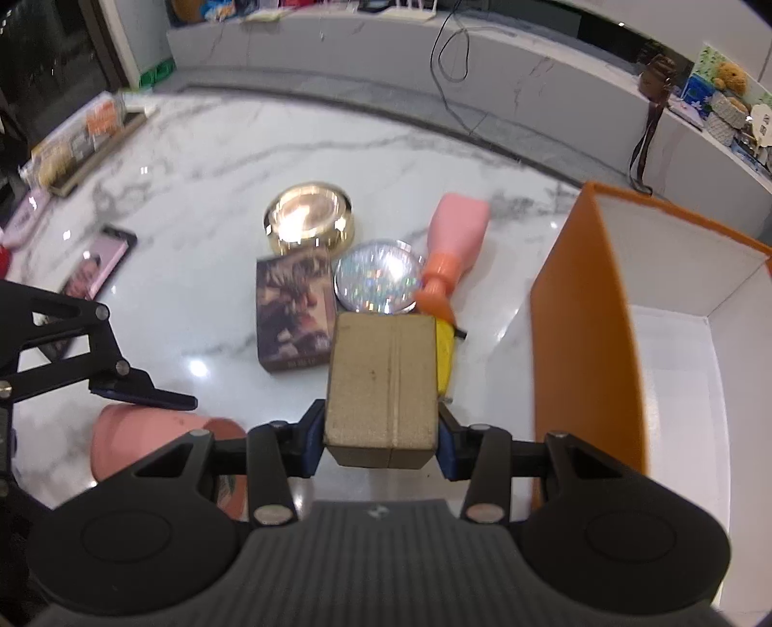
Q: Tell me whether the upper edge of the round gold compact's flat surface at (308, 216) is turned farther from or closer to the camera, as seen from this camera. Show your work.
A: Normal (right, down, forward): [-0.02, -0.51, -0.86]
Result: Farther from the camera
